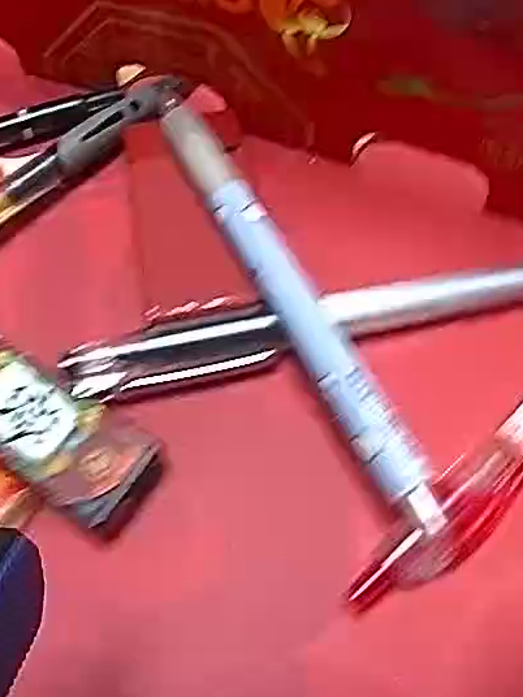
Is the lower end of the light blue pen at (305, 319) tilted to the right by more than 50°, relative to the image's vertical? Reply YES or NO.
NO
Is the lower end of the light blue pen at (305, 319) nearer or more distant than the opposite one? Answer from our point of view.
nearer
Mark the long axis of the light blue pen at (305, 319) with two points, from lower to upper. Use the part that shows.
(438, 531) and (171, 108)
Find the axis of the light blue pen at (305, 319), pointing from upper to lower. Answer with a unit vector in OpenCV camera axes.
[0.46, 0.78, -0.43]
